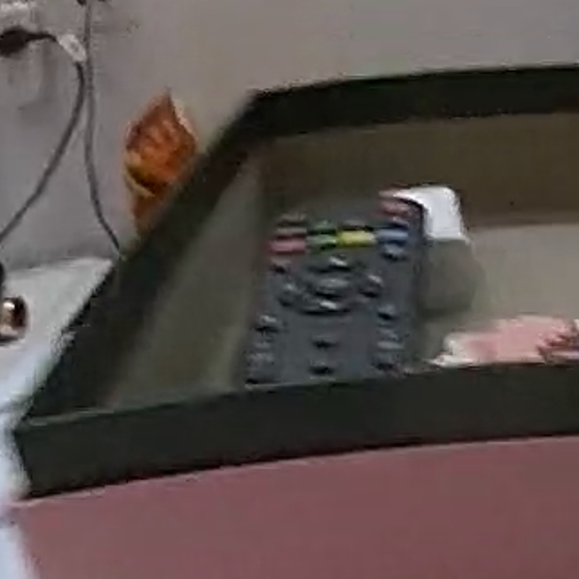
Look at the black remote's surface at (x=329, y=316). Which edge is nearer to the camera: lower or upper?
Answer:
the lower edge
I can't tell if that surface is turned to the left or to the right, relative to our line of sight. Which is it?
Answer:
to the left
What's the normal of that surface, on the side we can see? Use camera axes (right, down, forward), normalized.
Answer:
(-0.19, -0.83, -0.52)
